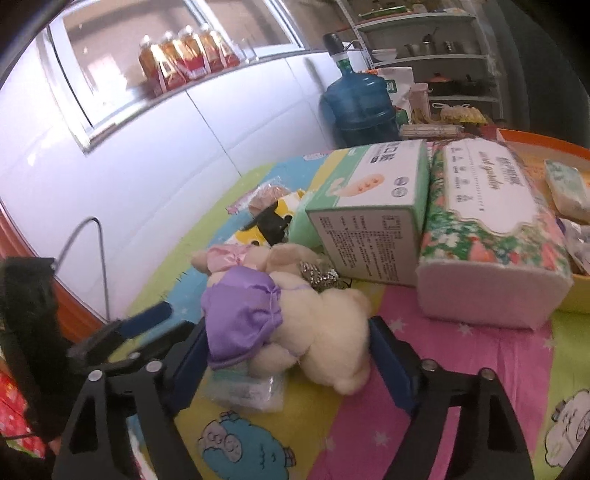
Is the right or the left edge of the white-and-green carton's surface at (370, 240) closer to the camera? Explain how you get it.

Normal (right, down, forward): (-0.48, 0.69, -0.54)
Result: right

